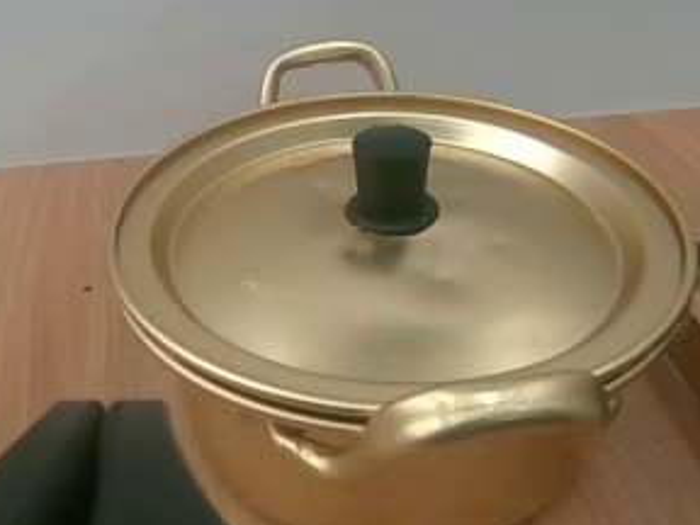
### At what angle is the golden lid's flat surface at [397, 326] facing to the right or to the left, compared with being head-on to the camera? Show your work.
Normal (right, down, forward): x=0.00, y=-0.81, z=-0.58
Result: Right by 3°

